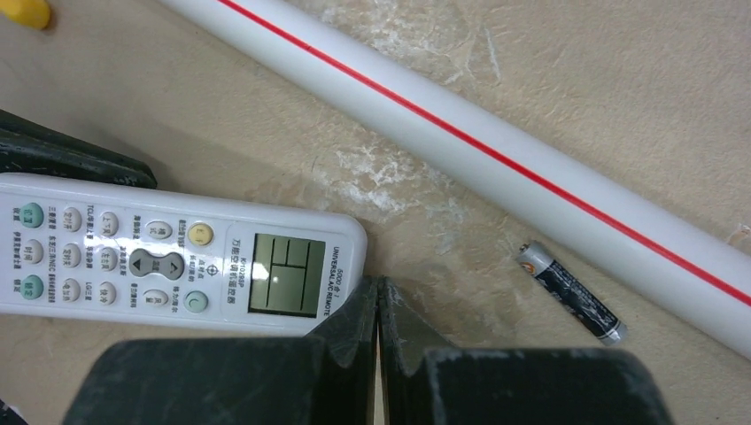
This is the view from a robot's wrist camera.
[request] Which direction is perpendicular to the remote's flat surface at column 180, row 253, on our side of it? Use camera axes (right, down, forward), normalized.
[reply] [0.10, 0.14, -0.98]
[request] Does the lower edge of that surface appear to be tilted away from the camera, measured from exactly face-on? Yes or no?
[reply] Yes
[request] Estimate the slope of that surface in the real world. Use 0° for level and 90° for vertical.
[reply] 24°
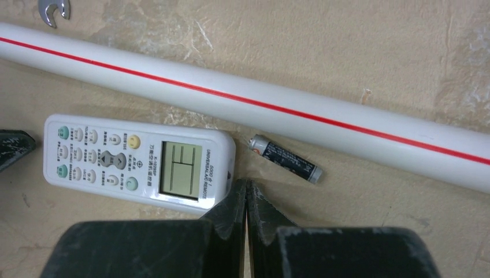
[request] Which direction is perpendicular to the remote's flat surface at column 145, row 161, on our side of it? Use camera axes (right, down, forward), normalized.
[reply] [-0.26, 0.04, -0.96]
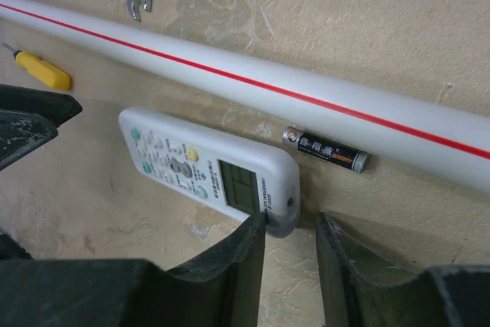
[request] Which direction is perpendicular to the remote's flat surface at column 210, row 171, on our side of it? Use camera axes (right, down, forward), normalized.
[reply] [-0.66, 0.41, -0.63]
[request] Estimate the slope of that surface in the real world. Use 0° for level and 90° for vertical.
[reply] 22°
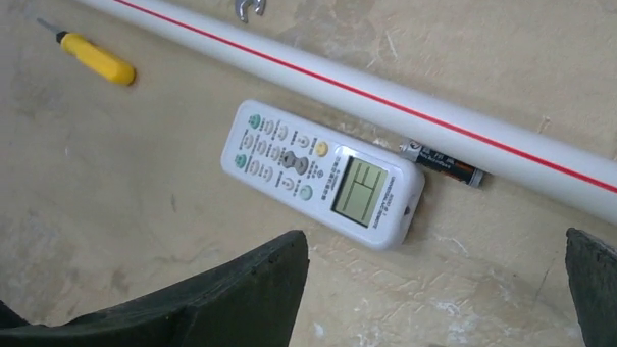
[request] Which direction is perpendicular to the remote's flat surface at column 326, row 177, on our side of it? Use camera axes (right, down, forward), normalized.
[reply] [-0.63, -0.11, -0.77]
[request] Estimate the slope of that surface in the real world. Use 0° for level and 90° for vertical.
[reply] 0°
